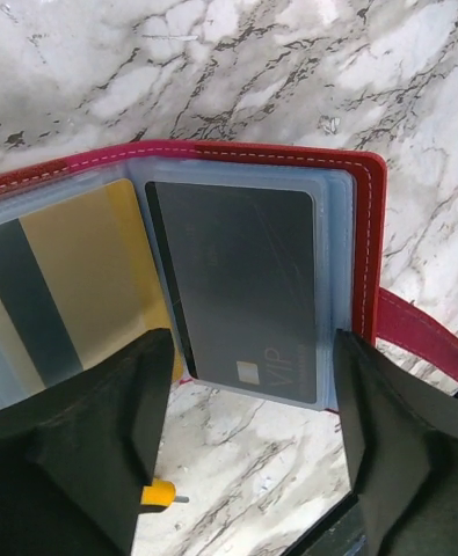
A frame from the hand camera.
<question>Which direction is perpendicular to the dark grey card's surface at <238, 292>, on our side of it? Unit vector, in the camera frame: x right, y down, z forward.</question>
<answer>x=-0.43, y=0.52, z=-0.74</answer>
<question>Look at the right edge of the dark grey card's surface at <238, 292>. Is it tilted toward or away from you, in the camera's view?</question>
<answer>toward me</answer>
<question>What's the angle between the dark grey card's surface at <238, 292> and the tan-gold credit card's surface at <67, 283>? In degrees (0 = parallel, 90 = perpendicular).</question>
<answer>69°</answer>
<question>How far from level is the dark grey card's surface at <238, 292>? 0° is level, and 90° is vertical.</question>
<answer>56°</answer>
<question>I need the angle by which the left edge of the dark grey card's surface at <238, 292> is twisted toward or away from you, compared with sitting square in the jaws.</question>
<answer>away from me by 21°</answer>
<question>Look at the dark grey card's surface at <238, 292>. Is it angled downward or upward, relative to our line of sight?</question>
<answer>downward</answer>
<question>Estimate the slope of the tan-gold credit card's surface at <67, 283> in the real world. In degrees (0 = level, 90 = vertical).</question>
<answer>13°</answer>
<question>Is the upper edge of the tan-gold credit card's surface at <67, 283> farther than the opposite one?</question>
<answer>no</answer>
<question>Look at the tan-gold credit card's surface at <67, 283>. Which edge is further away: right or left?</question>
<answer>the right edge</answer>
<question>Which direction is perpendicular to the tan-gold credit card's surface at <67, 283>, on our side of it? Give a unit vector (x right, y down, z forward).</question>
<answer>x=0.68, y=0.28, z=-0.68</answer>
